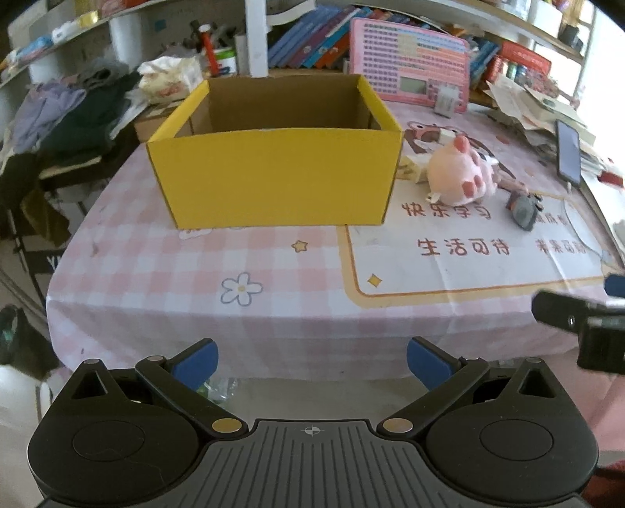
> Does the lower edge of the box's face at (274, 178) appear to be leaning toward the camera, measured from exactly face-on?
No.
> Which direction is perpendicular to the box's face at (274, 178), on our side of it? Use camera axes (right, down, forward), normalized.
x=0.04, y=0.77, z=-0.64
